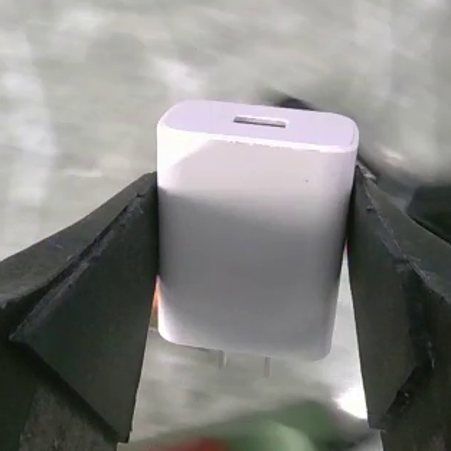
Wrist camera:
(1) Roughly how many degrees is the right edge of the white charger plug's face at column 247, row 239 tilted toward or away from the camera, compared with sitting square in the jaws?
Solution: 6 deg toward
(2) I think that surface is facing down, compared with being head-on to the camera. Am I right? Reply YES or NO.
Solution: YES
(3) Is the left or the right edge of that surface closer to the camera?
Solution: Right
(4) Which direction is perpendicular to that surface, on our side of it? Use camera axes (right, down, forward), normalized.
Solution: (-0.20, 0.46, -0.87)
